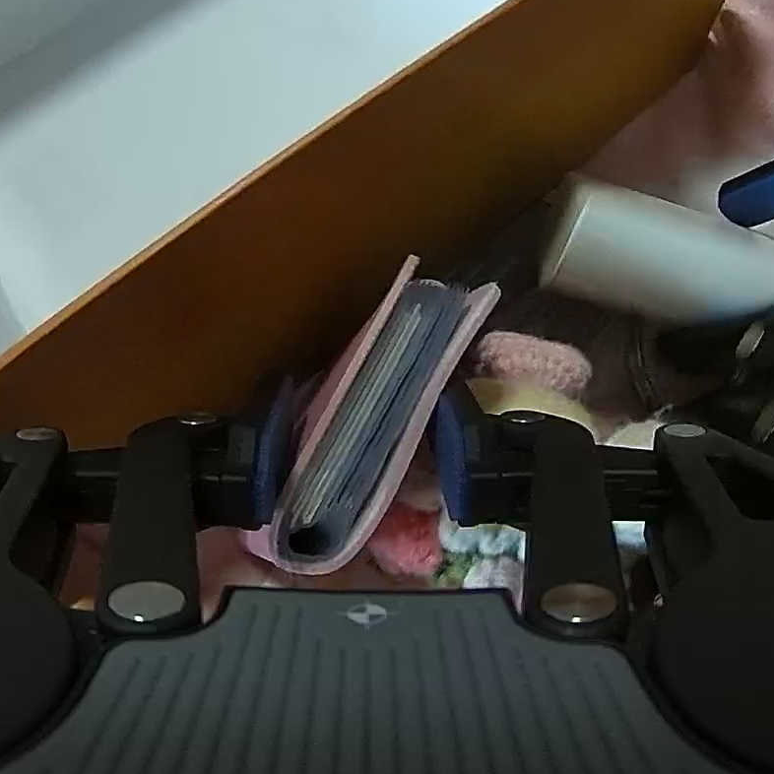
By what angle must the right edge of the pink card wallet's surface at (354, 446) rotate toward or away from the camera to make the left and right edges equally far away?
Turn it toward the camera by 7°.

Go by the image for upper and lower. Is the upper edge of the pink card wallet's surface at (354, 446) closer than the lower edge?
No.

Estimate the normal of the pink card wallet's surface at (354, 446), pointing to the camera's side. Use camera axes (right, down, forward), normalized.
(0.17, -0.22, -0.96)

